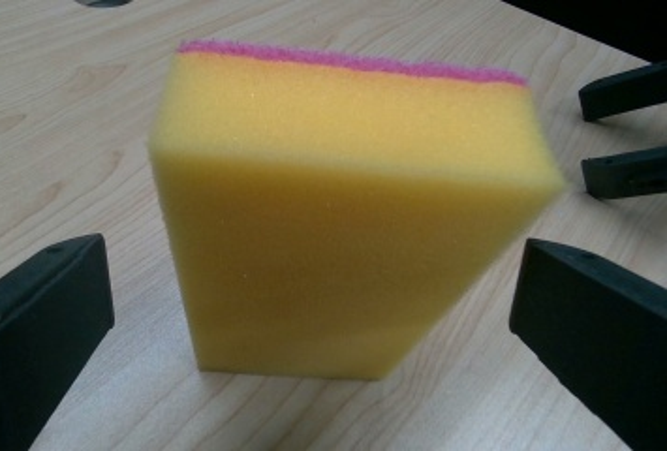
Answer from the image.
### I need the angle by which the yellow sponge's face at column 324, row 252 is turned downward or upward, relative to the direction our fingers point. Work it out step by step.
Normal (right, down, forward): (0.05, 0.79, -0.60)
Fingers: (-0.15, -0.30, 0.94)
Result: downward by 35°

